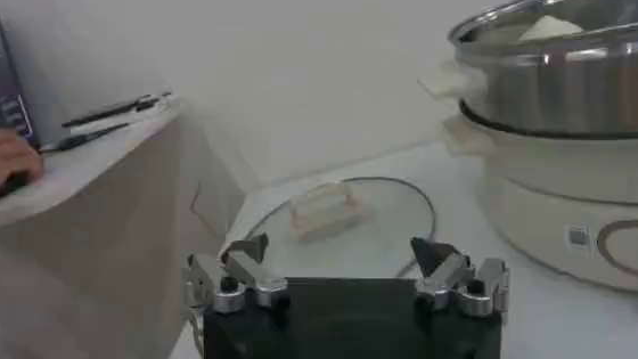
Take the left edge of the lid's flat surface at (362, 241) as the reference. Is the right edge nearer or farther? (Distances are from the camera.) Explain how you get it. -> Normal (right, down, forward): [-0.33, -0.84, -0.43]
Result: Nearer
